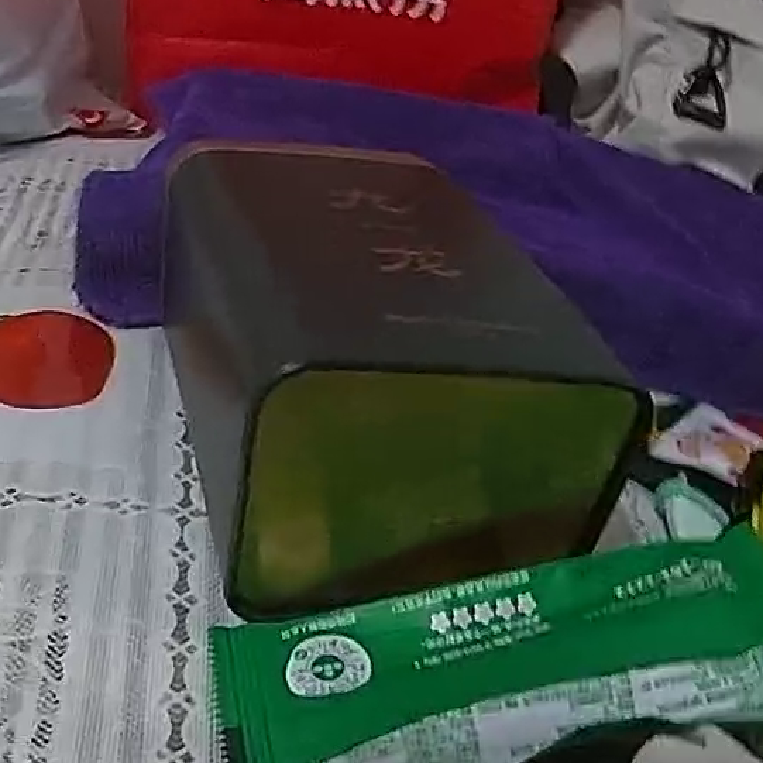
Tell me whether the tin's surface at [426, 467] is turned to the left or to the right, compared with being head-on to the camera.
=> right
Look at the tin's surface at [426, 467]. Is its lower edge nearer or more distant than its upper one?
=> more distant
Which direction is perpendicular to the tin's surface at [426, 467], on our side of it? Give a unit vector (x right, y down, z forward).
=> (0.29, 0.54, -0.79)
